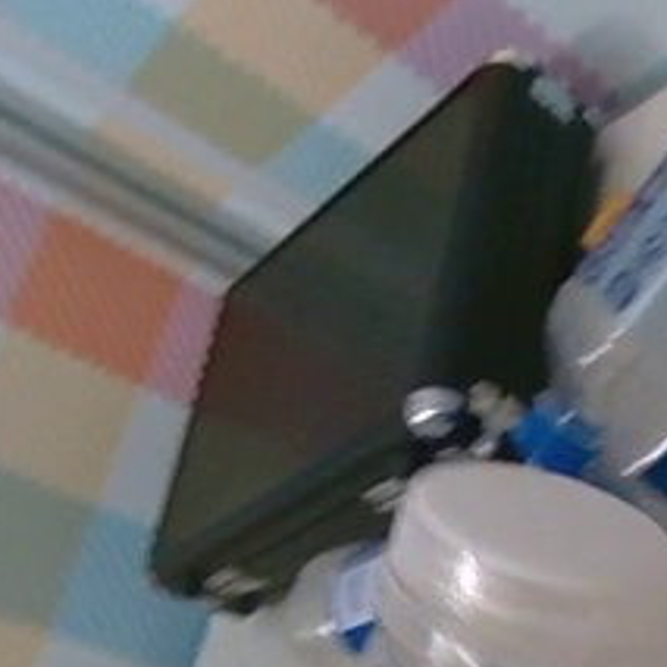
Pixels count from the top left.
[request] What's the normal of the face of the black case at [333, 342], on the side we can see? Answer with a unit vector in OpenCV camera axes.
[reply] x=-0.84, y=-0.43, z=-0.32
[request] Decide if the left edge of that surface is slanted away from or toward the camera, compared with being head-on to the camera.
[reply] Away.
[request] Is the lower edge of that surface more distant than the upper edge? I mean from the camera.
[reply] No.
